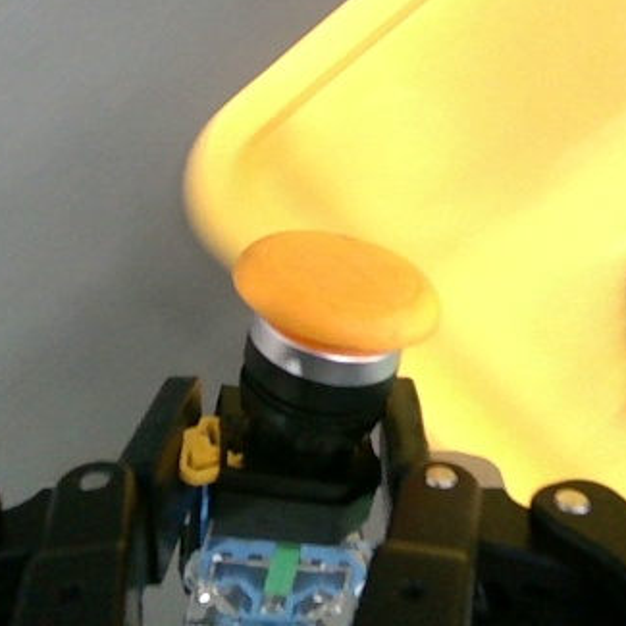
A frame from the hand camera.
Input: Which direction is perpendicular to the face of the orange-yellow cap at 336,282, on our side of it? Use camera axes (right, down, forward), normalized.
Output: (0.17, -0.83, -0.54)
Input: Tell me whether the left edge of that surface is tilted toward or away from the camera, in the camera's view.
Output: toward
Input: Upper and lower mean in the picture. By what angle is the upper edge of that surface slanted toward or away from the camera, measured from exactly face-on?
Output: 60 degrees away
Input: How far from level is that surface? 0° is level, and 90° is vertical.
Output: 87 degrees
